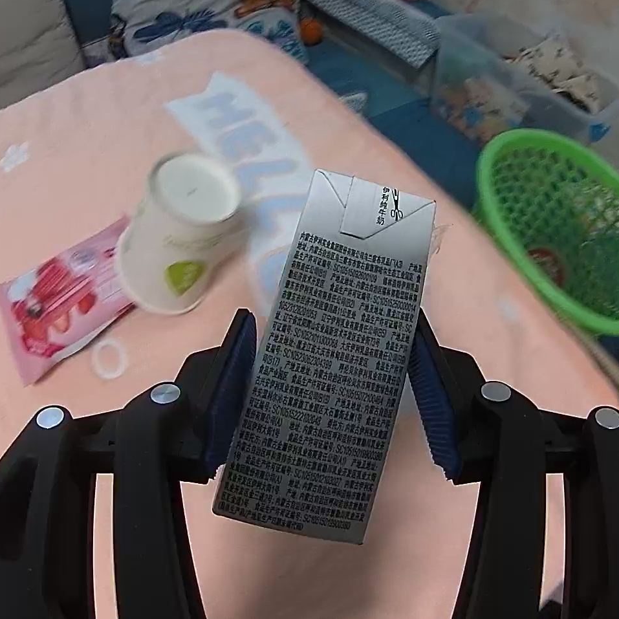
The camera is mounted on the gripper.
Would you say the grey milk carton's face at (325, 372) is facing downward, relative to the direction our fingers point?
no

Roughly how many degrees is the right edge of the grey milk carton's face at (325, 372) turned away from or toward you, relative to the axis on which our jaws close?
3° away

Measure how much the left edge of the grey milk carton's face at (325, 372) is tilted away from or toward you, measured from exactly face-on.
3° toward

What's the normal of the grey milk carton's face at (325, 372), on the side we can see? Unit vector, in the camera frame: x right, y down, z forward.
(0.02, -0.25, -0.97)

